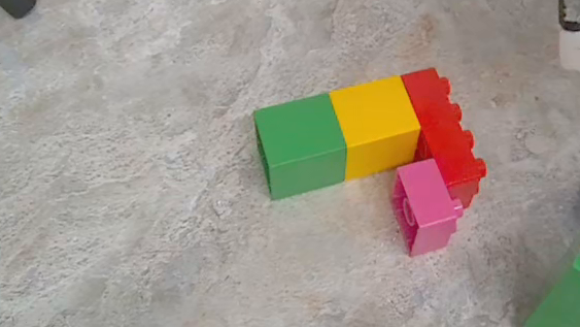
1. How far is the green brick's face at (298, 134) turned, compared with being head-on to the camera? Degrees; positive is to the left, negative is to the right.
2
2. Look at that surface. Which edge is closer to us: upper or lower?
The lower edge
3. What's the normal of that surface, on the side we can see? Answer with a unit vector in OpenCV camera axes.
x=-0.04, y=-0.48, z=-0.87
